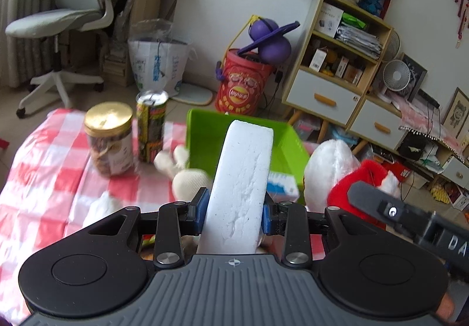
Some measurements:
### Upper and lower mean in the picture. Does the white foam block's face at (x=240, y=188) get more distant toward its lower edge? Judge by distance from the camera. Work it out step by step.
Normal (right, down, forward): (0.08, -0.43, -0.90)
Result: No

